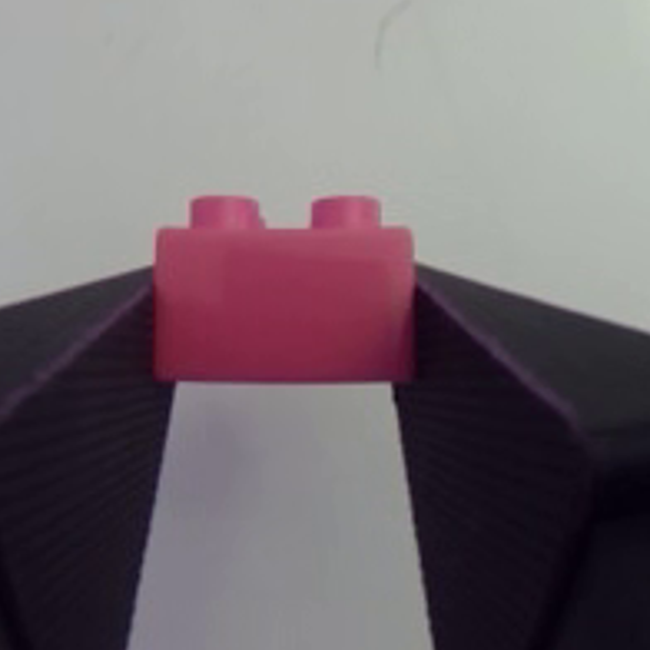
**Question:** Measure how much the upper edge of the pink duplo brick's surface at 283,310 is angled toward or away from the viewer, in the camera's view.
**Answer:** 9° toward

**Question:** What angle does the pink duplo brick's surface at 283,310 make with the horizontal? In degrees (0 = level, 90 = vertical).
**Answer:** 16°

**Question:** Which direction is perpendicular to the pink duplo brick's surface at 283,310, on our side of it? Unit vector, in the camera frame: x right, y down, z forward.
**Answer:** (0.01, 0.18, -0.98)

